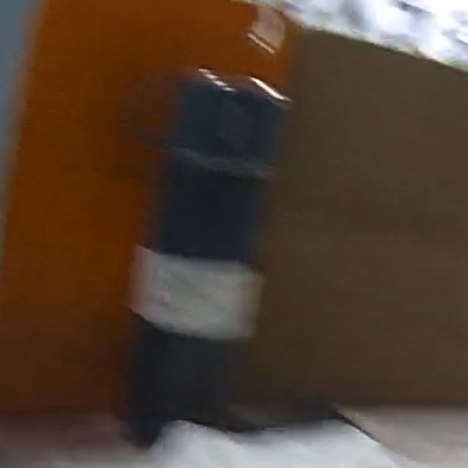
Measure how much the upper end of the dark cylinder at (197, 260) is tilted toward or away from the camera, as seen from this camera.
toward by 7°
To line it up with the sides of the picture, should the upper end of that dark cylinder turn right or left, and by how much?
turn it left by 9°
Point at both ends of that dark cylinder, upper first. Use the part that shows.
(232, 74) and (173, 447)
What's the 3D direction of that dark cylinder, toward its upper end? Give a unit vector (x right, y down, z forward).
(0.16, -0.98, -0.08)
